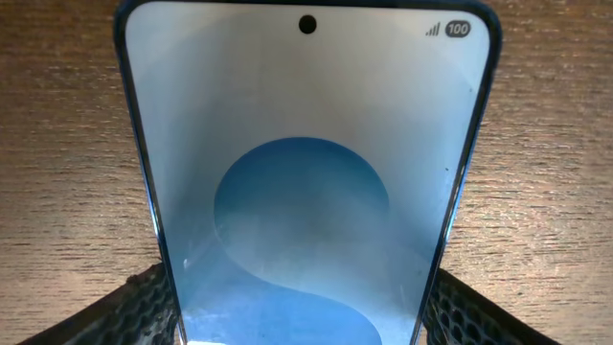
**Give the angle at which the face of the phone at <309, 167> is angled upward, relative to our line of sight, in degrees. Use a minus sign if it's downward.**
-24

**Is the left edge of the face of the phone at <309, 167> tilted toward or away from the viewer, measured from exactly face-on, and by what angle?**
0°

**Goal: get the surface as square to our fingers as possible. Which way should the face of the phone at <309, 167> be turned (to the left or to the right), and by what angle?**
0°

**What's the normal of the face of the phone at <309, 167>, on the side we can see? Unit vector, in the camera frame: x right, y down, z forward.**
x=-0.01, y=0.43, z=-0.90

